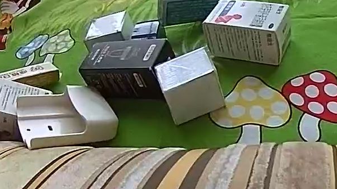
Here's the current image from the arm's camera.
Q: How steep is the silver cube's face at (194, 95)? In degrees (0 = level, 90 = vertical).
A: 88°.
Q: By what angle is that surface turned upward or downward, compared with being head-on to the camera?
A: 40° down.
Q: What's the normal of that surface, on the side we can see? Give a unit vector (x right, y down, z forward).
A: x=0.21, y=0.62, z=-0.76
